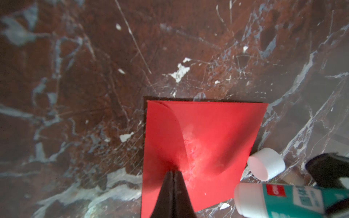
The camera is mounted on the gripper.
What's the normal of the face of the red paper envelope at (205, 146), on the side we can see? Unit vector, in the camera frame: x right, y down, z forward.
x=0.37, y=0.33, z=-0.87

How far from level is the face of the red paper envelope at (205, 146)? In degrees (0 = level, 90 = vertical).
0°.

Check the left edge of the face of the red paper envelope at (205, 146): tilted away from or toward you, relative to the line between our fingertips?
Toward.

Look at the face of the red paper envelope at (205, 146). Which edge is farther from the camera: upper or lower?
Lower.

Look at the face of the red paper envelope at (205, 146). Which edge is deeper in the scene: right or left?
Right.

